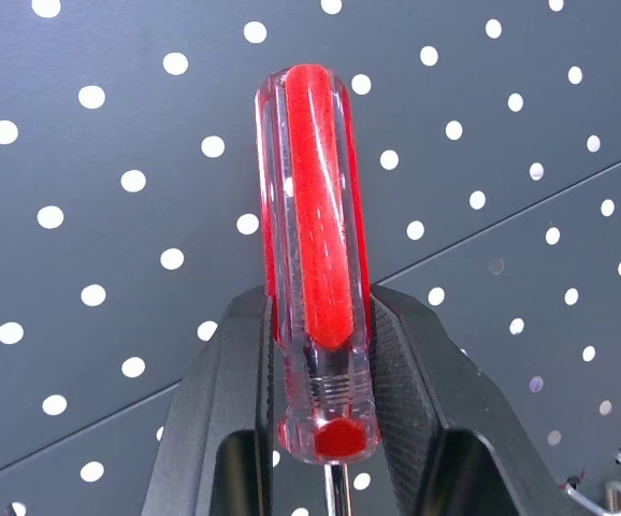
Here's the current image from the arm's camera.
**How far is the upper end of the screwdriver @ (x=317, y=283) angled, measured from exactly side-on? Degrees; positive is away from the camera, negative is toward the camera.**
3

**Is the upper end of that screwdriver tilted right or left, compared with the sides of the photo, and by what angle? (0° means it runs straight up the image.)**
Left by 6 deg

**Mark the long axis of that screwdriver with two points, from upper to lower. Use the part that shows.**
(x=293, y=65) and (x=343, y=515)

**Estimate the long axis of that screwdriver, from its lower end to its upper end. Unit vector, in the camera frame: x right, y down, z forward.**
x=-0.11, y=-0.99, z=0.10

